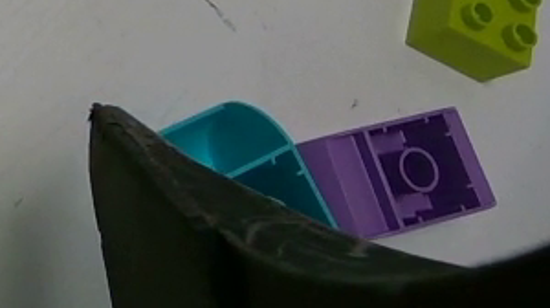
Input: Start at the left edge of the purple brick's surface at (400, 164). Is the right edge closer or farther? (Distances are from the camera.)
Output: farther
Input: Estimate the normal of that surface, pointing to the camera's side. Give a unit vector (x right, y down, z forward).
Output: [0.49, -0.19, -0.85]
